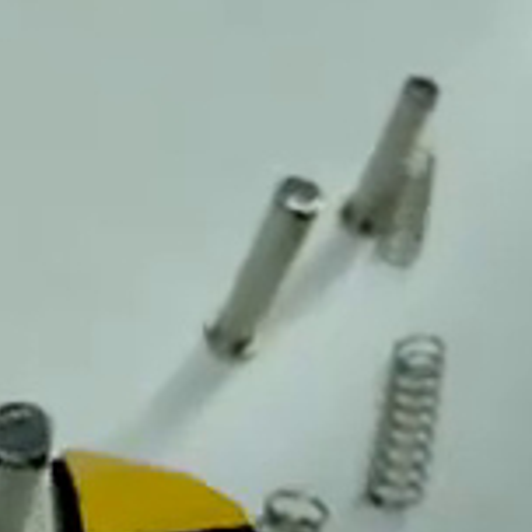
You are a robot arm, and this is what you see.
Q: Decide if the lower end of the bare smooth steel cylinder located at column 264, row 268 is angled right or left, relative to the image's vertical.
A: left
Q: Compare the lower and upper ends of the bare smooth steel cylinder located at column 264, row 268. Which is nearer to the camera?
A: upper
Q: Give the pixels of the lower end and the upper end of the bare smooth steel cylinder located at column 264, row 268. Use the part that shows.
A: column 219, row 355 and column 306, row 180
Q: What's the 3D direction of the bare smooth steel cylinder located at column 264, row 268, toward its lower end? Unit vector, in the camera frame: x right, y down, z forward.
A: (-0.31, 0.64, 0.70)
